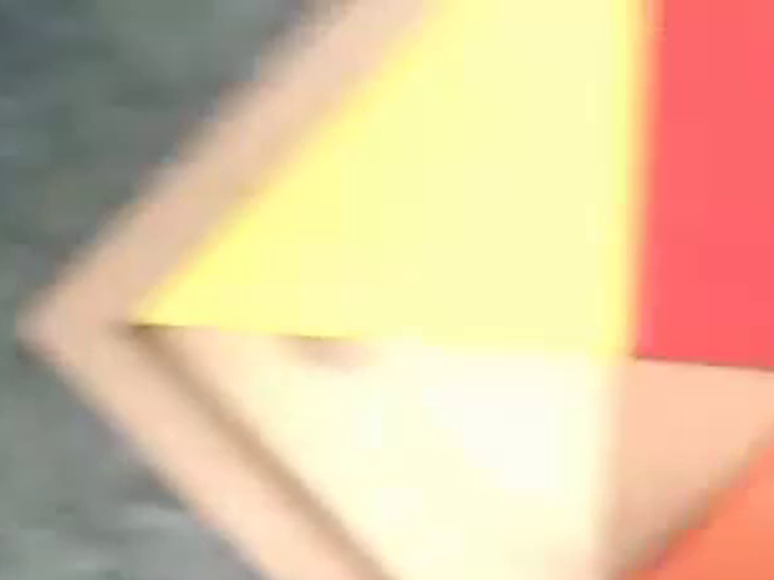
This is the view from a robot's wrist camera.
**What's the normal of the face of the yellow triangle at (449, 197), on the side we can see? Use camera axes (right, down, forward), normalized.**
(-0.05, 0.01, -1.00)

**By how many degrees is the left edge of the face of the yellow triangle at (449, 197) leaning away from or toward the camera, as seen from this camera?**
0°.

